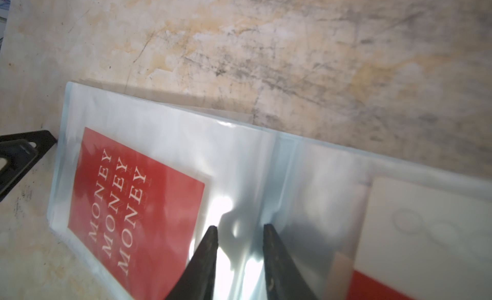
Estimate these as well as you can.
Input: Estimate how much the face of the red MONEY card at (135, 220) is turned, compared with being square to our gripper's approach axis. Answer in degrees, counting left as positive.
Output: 26
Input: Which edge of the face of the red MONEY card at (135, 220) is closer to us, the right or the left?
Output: The right edge.
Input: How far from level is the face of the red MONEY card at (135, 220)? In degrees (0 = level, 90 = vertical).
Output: 2 degrees.
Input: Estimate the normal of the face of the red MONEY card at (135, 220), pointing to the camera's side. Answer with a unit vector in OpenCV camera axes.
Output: (-0.38, 0.03, -0.93)
